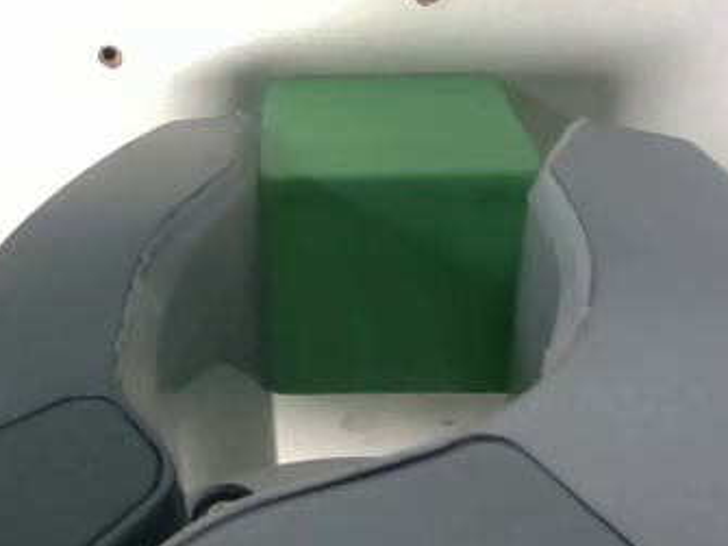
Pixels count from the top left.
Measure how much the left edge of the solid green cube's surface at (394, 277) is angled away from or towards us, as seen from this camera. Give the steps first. Normal (right, down, forward): [0.04, 0.40, -0.92]
Result: 5° towards us
